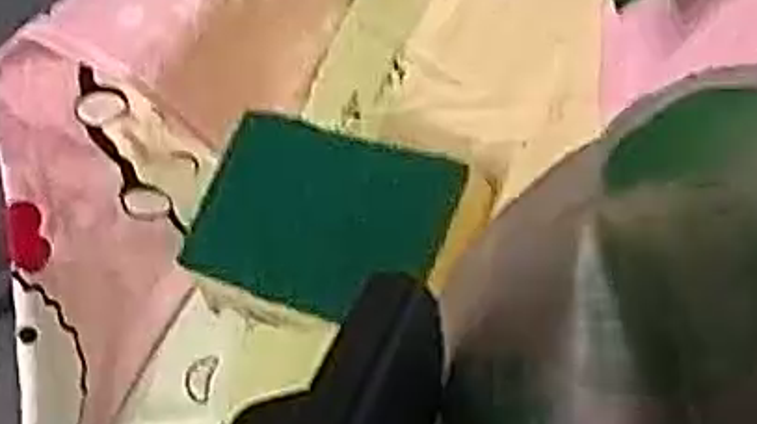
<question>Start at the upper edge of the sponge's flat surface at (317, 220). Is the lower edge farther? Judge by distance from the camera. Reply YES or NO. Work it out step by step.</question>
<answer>Normal (right, down, forward): x=-0.39, y=-0.35, z=-0.85
Result: NO</answer>
